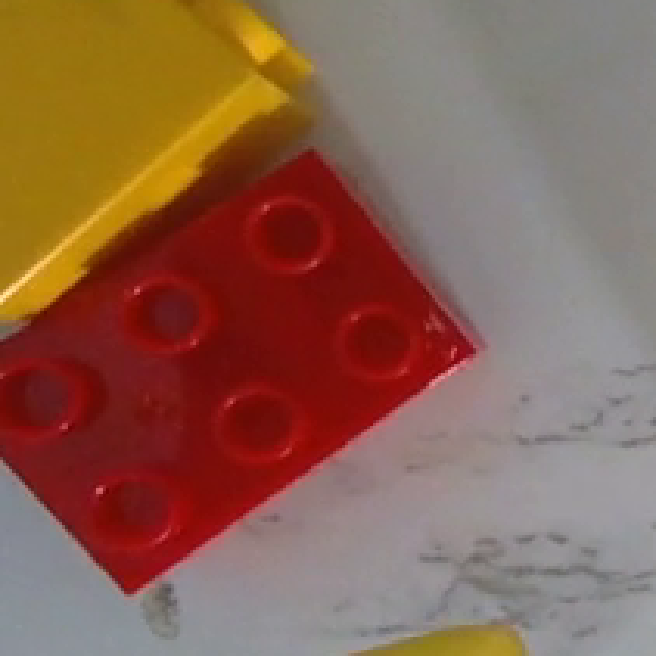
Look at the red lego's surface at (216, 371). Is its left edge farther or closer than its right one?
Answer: farther
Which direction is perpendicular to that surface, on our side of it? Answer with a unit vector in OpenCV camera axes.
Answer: [-0.13, 0.05, -0.99]
